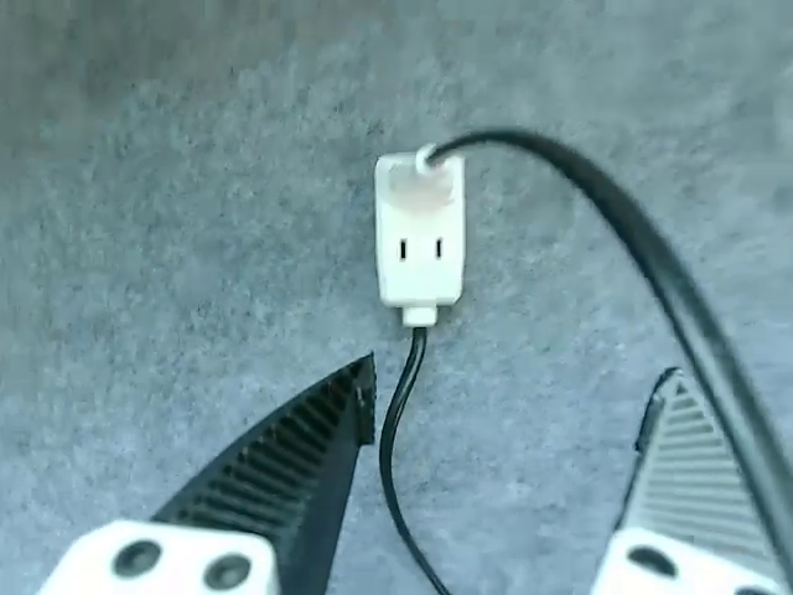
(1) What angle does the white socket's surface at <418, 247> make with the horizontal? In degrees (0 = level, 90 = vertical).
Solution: 13 degrees.
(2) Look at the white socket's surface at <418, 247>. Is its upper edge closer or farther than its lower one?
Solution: Closer.
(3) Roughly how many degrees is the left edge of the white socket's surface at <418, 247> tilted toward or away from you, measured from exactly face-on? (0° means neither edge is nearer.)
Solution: Away by 2 degrees.
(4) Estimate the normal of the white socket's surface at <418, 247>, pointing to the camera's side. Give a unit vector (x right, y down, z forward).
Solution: [-0.08, 0.25, -0.96]
